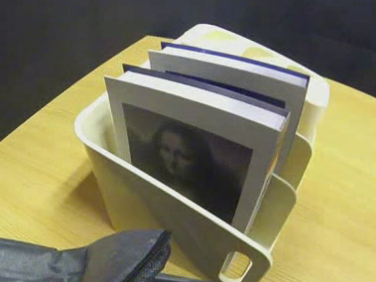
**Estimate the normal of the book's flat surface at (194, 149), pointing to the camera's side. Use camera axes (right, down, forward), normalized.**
[-0.53, 0.52, -0.67]

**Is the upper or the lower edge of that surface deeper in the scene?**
Lower

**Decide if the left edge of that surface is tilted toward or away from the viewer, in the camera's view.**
Away

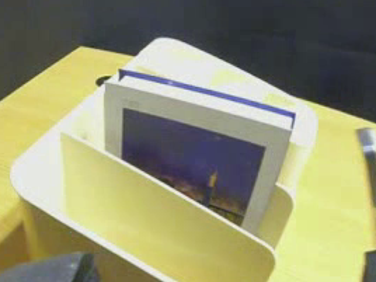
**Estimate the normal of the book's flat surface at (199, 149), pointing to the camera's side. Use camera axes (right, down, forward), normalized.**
[-0.26, 0.48, -0.83]

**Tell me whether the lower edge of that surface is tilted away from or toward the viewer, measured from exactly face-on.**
Away

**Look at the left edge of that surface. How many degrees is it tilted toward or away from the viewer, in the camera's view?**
Away by 16°

